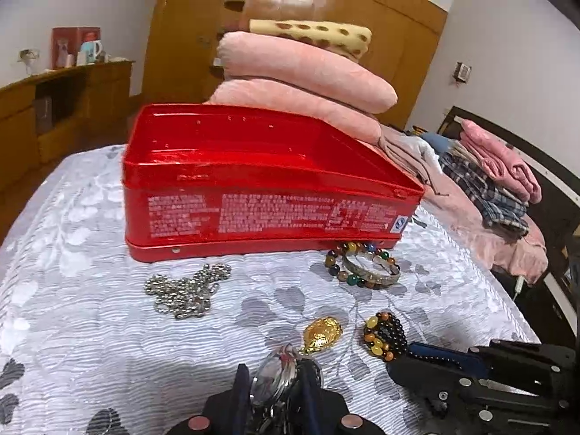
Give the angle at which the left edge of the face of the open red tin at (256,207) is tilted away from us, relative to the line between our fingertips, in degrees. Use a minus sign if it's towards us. -20
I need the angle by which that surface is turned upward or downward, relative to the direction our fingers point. 37° downward
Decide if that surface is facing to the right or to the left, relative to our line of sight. To the right
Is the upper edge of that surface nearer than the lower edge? Yes
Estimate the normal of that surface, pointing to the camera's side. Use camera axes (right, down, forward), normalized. [0.38, 0.54, -0.75]
